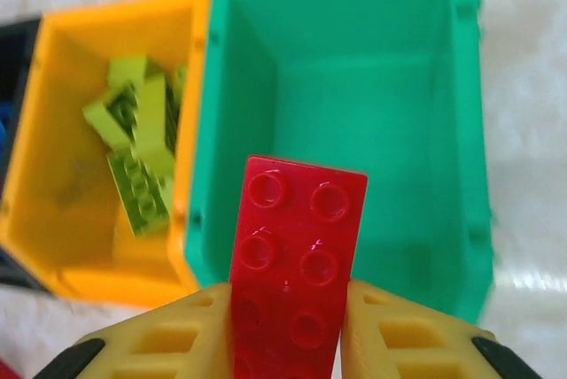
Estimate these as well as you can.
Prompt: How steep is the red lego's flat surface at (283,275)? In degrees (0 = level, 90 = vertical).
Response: 16°

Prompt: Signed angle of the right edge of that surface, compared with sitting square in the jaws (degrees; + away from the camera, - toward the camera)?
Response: -8

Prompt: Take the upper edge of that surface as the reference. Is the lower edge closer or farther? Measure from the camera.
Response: farther

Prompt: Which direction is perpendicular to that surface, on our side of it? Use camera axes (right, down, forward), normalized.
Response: (-0.14, 0.09, -0.99)

